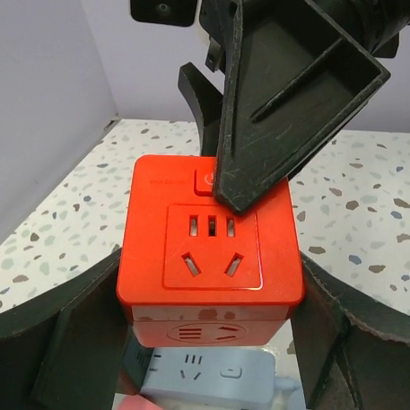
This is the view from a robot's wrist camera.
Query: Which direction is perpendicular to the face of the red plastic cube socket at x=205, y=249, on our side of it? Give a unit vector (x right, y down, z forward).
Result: x=0.01, y=-0.50, z=-0.87
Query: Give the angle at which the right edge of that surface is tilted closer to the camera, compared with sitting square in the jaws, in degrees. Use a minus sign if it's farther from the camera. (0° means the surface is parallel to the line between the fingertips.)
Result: -3
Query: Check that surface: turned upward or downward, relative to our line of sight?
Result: up
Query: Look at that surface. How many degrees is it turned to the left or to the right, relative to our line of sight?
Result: 0°
